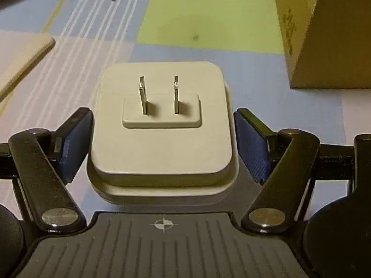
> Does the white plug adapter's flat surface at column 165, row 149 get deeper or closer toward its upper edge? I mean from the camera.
deeper
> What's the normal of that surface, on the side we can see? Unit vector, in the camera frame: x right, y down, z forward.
x=0.01, y=-0.52, z=-0.85
